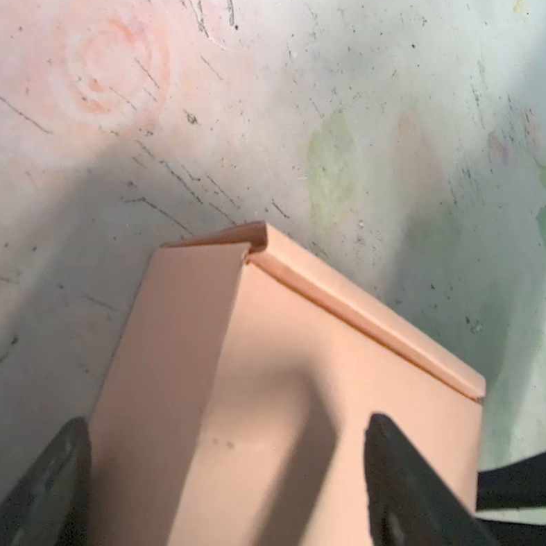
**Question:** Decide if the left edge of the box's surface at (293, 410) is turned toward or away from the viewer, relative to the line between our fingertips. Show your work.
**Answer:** Normal (right, down, forward): x=0.69, y=0.00, z=-0.72
Line between the fingertips: x=0.99, y=-0.02, z=0.11
Result: Toward

